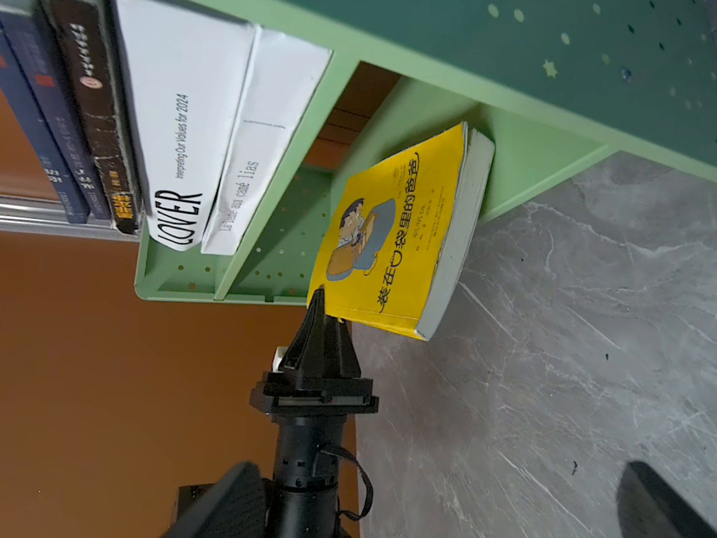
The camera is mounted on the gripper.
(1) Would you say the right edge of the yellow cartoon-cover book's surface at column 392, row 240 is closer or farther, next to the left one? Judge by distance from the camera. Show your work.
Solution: Normal (right, down, forward): (-0.84, -0.33, -0.42)
Result: Closer
